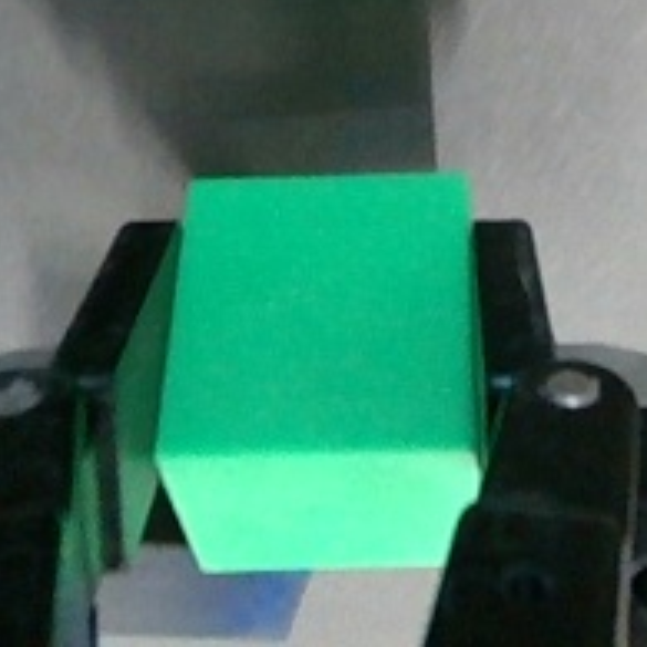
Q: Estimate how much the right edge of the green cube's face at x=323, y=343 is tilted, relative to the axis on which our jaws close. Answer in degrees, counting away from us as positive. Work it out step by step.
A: Normal (right, down, forward): [-0.06, -0.47, -0.88]
Line between the fingertips: [1.00, -0.01, -0.07]
Result: 1
